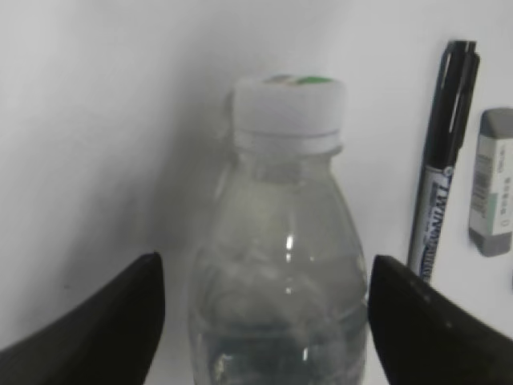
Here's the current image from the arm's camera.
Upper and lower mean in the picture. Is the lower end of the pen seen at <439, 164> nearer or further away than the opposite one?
further away
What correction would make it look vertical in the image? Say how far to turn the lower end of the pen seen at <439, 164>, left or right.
turn it right by 11°
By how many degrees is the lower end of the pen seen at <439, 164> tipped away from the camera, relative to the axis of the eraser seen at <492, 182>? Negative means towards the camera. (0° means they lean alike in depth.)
-5
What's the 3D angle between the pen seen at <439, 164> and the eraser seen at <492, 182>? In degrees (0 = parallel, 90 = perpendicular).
10°
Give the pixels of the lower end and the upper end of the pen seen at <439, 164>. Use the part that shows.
<417, 279> and <463, 41>
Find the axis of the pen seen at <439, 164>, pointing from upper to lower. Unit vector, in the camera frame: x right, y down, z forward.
x=-0.03, y=0.93, z=0.36
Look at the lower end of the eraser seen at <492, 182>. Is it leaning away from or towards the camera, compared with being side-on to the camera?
away
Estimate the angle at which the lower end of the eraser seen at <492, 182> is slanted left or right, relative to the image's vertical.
left by 4°
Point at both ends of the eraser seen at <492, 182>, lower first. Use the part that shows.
<487, 256> and <497, 108>
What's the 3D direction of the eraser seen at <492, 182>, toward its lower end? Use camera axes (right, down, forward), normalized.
x=0.14, y=0.92, z=0.37
